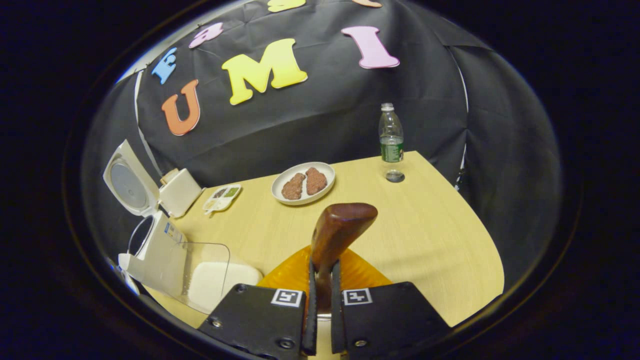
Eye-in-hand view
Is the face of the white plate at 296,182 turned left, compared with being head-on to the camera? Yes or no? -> Yes.
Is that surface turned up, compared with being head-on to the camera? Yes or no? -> Yes.
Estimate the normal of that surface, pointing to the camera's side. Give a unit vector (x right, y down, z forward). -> [-0.29, -0.76, -0.58]
